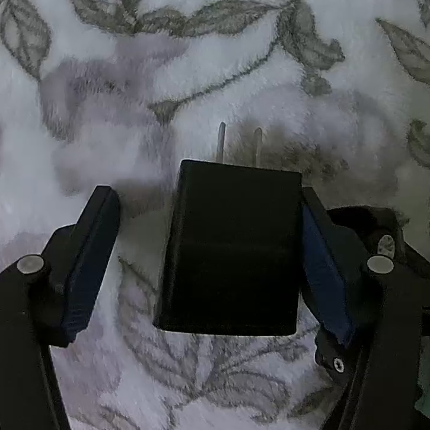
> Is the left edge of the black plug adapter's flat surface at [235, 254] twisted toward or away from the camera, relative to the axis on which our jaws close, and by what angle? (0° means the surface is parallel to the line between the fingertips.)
7° toward
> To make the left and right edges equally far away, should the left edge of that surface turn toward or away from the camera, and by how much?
turn it 13° away from the camera
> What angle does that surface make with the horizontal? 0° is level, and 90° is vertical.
5°
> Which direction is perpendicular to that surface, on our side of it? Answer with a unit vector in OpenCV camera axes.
(0.17, -0.06, -0.98)
